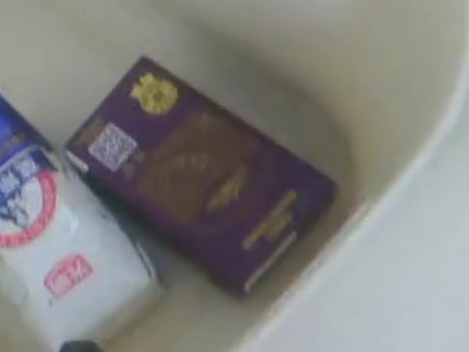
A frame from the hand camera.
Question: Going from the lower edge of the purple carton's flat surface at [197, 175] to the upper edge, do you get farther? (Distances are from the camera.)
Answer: yes

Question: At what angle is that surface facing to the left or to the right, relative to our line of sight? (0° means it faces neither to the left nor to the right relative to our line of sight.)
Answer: 4 degrees left

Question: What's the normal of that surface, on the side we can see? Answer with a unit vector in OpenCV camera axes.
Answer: (-0.02, -0.30, -0.95)

